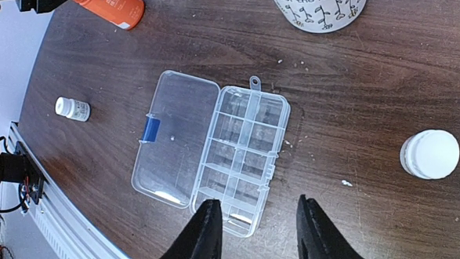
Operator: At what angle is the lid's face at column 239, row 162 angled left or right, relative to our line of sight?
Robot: 28 degrees left
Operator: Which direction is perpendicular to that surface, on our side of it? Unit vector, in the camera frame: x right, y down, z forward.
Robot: (-0.49, -0.11, -0.86)
